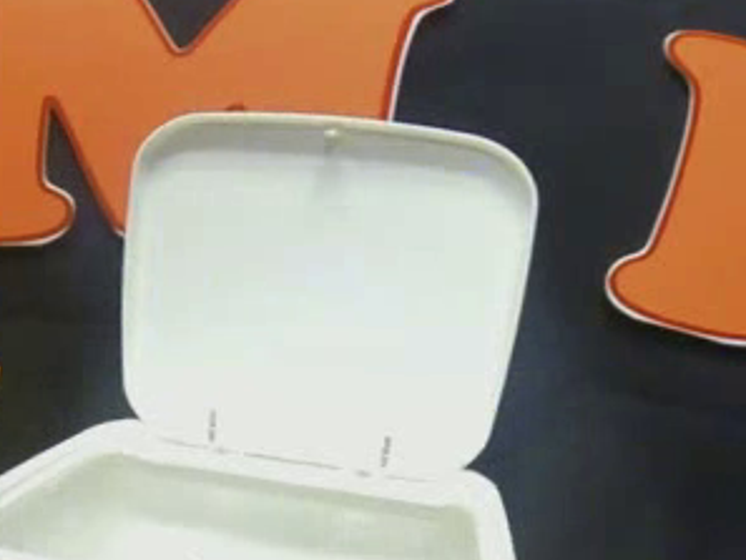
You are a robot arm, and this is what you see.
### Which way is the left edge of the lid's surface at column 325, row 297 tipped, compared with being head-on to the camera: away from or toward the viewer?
Away.

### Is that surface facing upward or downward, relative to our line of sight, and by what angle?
Down by 6°.

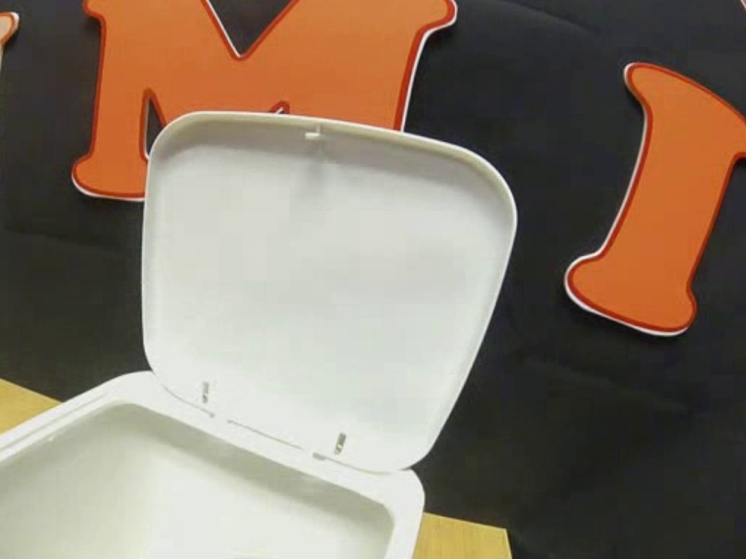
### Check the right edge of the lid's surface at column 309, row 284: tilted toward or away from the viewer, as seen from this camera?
Toward.

